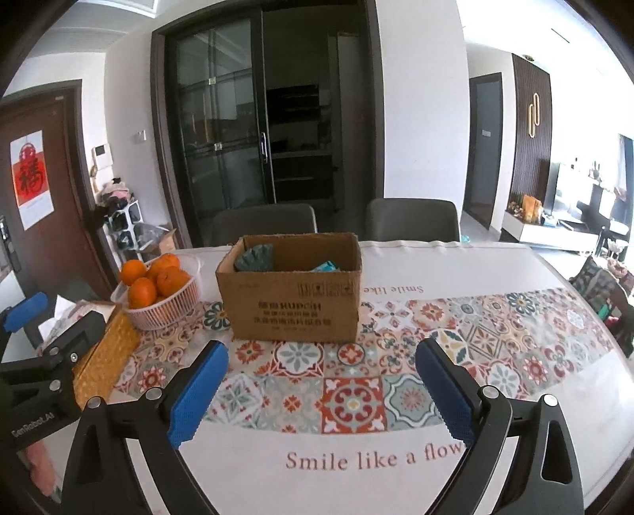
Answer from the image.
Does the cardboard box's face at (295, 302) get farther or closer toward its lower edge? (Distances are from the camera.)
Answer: farther
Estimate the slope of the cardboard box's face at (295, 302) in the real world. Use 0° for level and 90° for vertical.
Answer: 89 deg
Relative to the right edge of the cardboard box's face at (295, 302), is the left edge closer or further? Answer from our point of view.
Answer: further
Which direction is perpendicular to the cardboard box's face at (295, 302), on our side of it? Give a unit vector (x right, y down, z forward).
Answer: [-0.09, 0.48, -0.87]
